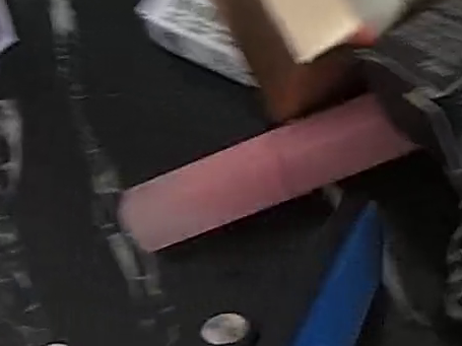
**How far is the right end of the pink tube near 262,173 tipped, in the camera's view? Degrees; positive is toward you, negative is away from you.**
9

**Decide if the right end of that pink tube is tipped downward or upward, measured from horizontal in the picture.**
upward

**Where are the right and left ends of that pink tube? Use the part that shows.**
404,118 and 122,227

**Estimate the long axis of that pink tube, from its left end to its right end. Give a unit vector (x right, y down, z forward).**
(0.91, -0.36, -0.19)

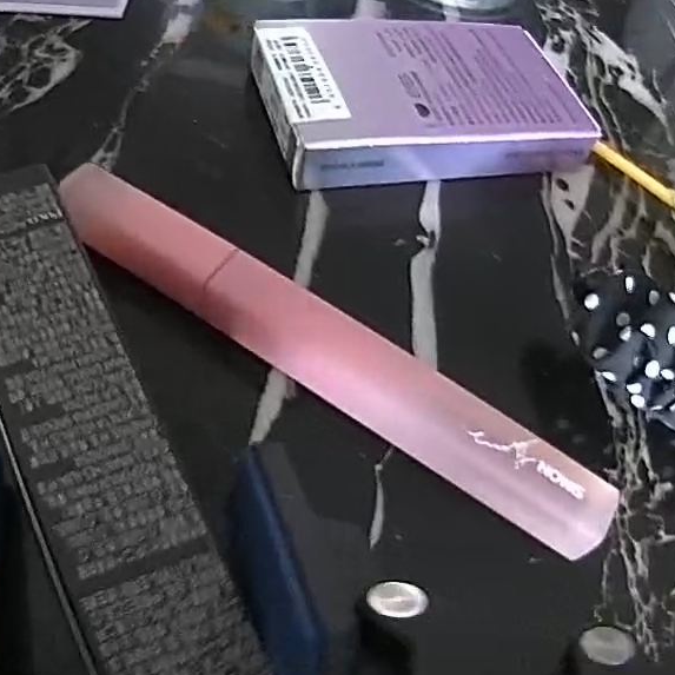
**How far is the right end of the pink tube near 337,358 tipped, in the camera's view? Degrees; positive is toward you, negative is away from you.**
9

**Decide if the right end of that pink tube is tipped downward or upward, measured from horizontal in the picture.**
downward

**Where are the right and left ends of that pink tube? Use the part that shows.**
603,538 and 63,181

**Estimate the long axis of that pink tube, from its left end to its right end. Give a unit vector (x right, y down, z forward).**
(0.83, 0.54, -0.14)

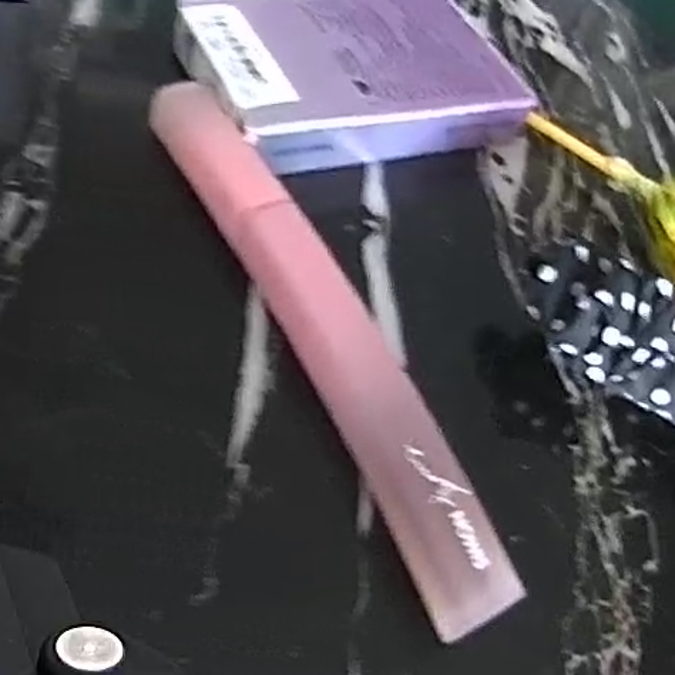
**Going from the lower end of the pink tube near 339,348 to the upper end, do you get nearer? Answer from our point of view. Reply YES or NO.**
NO

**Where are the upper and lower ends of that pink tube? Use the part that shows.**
165,87 and 482,625

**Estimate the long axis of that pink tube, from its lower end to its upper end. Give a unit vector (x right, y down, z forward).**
(-0.51, -0.79, 0.33)

